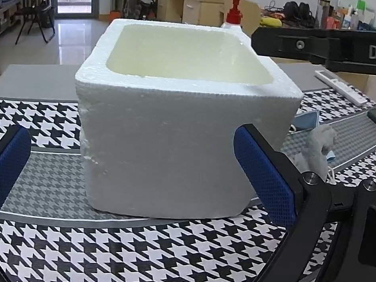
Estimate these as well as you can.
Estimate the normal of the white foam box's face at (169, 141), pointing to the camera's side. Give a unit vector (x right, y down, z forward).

[0.09, 0.66, -0.74]

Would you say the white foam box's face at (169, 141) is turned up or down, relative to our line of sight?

Down

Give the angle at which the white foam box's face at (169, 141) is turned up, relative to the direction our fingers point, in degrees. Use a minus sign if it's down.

-6

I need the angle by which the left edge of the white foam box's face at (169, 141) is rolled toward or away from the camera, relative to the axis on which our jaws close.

6° away

